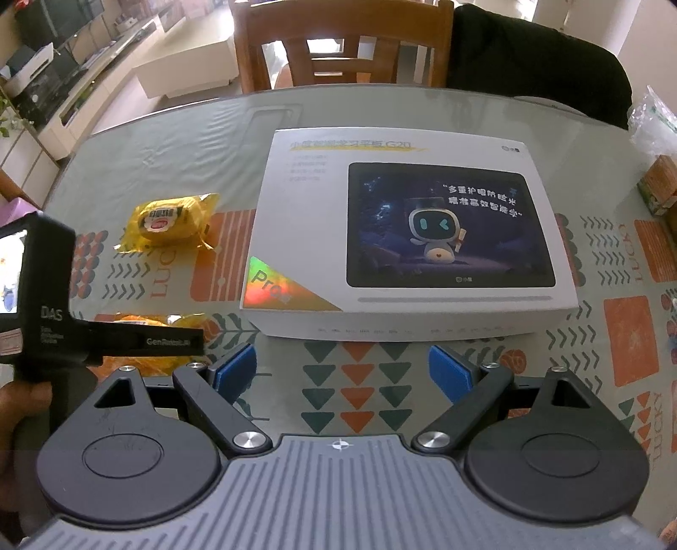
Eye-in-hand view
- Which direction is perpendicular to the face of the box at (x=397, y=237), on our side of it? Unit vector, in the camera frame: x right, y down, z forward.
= (-0.04, -0.41, -0.91)
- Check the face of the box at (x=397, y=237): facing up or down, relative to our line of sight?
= up
